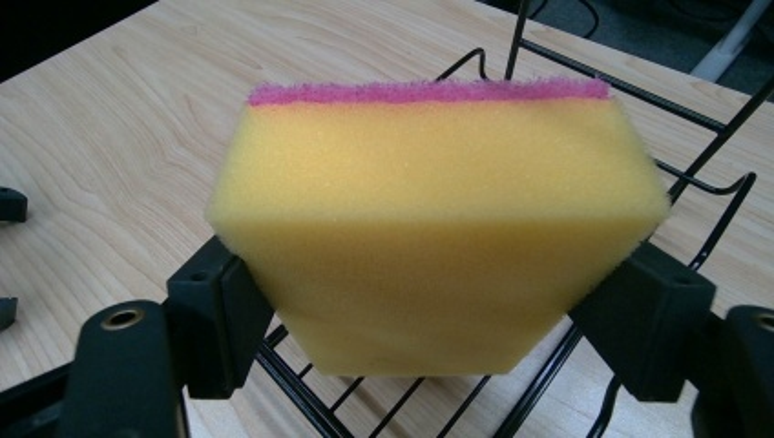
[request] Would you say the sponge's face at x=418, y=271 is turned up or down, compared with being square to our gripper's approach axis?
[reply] down
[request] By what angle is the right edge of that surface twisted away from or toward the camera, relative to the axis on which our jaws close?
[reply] toward by 1 deg
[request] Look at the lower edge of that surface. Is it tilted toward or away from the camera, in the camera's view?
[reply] away
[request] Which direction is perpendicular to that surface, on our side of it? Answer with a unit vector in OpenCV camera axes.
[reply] (-0.02, 0.83, -0.56)
